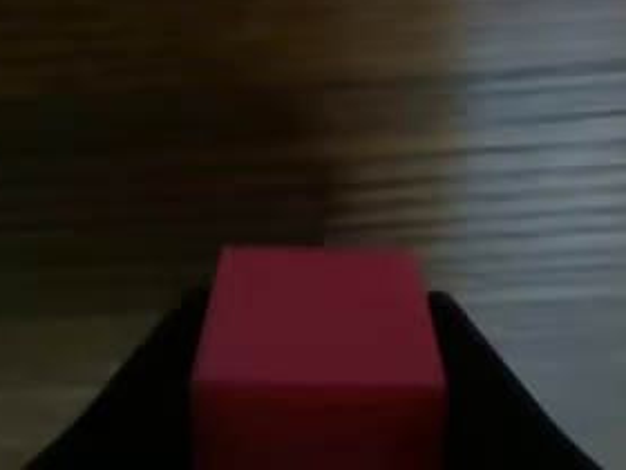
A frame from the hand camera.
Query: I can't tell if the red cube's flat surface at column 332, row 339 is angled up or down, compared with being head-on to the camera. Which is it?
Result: Up.
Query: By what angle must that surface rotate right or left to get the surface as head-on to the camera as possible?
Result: Turn it 4 degrees left.
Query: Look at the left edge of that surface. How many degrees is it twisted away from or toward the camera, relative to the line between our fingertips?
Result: 0 degrees.
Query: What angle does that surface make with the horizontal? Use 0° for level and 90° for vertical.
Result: 85 degrees.
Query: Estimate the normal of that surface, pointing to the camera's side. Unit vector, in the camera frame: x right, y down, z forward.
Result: x=0.03, y=-0.84, z=-0.54
